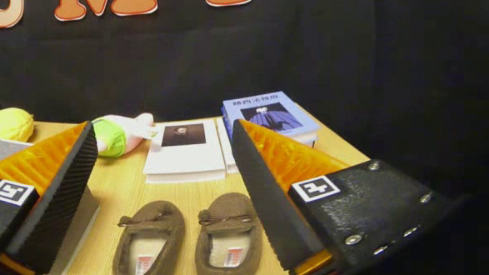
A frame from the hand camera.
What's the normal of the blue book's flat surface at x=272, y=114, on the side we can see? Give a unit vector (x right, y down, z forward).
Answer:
[-0.06, -0.81, -0.59]
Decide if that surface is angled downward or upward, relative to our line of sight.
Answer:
upward
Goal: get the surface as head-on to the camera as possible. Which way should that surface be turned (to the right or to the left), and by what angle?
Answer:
turn it to the right by 5°
